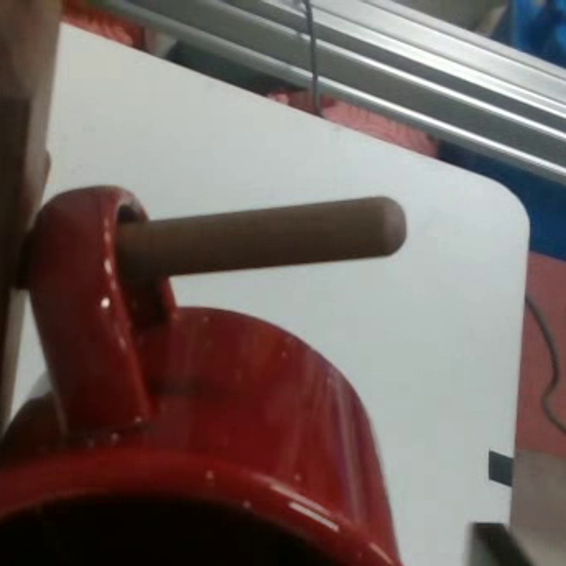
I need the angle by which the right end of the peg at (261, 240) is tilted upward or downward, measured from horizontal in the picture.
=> 6 degrees upward.
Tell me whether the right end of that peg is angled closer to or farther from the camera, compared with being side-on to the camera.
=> Closer to the camera.
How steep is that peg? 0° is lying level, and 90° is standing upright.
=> 32 degrees.
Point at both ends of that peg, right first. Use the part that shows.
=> (407, 226) and (118, 254)
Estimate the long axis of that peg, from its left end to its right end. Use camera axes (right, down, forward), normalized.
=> (0.96, -0.07, -0.28)
